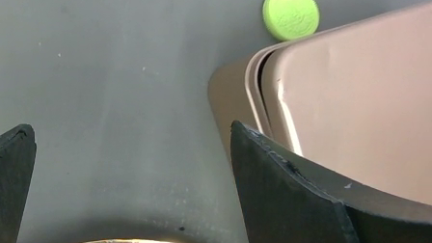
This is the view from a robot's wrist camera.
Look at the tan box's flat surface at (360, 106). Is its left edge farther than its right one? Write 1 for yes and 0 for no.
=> 0
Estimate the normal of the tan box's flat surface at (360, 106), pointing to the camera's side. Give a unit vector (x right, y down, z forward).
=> (0.41, -0.07, -0.91)
